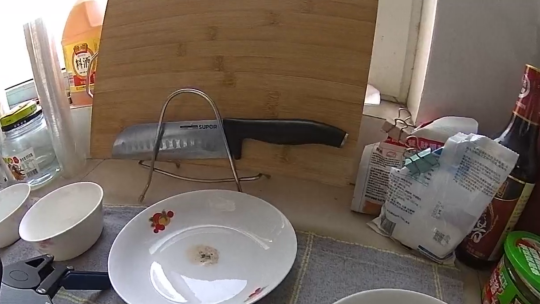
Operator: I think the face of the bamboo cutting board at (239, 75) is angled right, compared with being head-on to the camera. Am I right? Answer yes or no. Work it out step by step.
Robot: Normal (right, down, forward): x=-0.25, y=0.03, z=-0.97
Result: no
